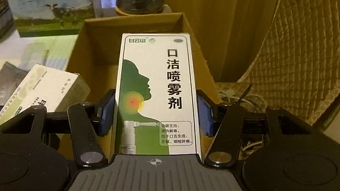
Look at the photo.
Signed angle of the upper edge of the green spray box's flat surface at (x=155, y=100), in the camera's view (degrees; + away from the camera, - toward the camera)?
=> 25
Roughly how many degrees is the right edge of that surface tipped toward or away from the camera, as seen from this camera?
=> 0 degrees
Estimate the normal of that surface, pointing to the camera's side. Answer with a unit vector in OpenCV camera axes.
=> (0.06, -0.44, -0.90)
